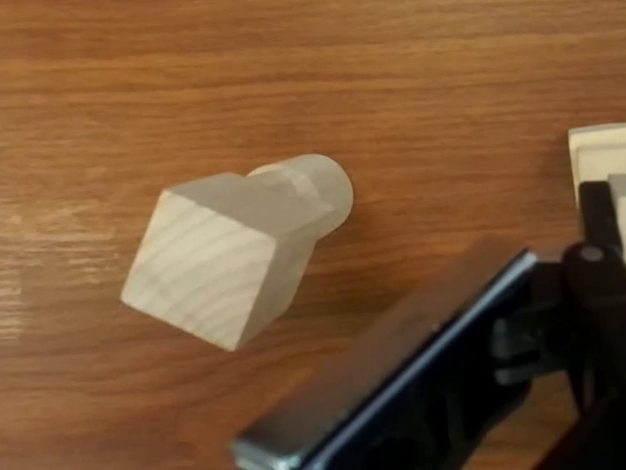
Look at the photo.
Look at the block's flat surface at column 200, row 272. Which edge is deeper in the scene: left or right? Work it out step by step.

Normal (right, down, forward): (-0.35, 0.23, -0.91)
Result: left

